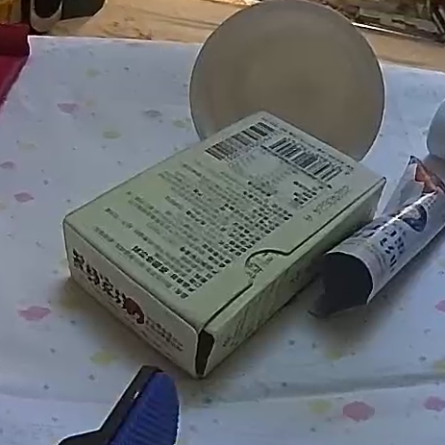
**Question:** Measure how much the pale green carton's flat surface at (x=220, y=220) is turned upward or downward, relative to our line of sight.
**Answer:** up by 48 degrees

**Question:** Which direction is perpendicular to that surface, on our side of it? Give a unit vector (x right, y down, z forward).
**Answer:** x=0.09, y=-0.74, z=-0.66

